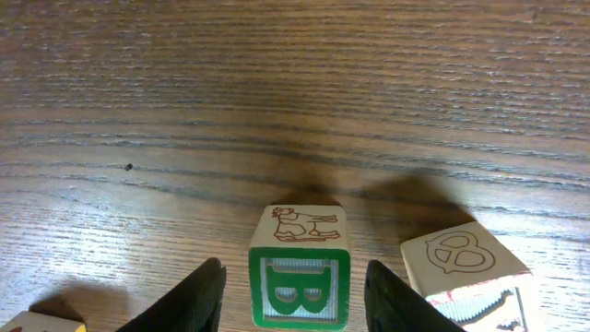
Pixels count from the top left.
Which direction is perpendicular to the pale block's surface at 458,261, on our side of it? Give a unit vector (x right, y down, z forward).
x=-0.32, y=-0.89, z=-0.33
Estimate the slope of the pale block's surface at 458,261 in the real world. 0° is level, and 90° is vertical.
83 deg
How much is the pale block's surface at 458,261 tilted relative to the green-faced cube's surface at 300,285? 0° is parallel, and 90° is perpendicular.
82 deg
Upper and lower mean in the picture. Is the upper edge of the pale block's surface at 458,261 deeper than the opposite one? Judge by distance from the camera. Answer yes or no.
Yes
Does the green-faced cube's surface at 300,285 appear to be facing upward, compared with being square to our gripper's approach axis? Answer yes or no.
Yes
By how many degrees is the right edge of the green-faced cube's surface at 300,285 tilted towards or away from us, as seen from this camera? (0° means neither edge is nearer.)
4 deg towards
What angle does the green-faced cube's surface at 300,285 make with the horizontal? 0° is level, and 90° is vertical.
1 deg
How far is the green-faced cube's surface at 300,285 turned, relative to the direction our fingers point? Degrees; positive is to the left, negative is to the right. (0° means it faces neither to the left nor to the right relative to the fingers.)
5
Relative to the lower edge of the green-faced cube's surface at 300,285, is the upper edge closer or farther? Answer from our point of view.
Closer
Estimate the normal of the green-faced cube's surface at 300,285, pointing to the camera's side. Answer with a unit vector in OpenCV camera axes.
x=-0.08, y=0.23, z=-0.97
